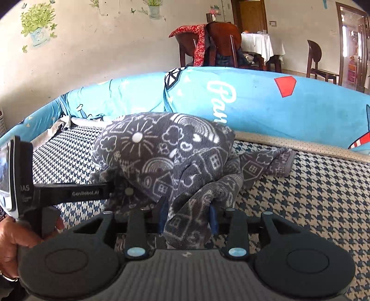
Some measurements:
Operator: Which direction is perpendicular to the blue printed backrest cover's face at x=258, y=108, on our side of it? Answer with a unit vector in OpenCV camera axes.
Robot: (-0.44, 0.26, -0.86)
